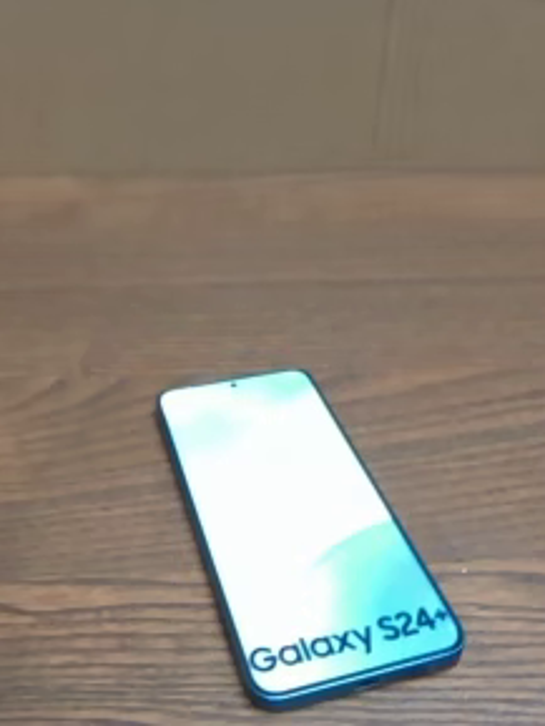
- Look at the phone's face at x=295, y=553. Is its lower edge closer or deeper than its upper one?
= Closer
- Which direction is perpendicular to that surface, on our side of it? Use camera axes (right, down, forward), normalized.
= [0.04, -0.80, -0.60]
